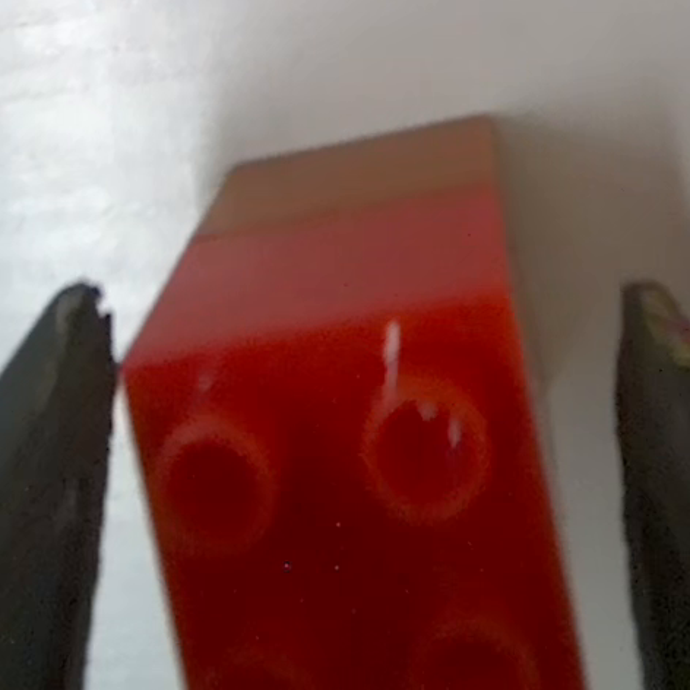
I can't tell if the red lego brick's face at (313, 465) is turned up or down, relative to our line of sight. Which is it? down
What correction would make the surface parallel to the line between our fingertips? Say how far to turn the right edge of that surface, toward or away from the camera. turn it 1° toward the camera
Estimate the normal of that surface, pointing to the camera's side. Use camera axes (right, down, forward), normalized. x=-0.01, y=0.53, z=-0.85
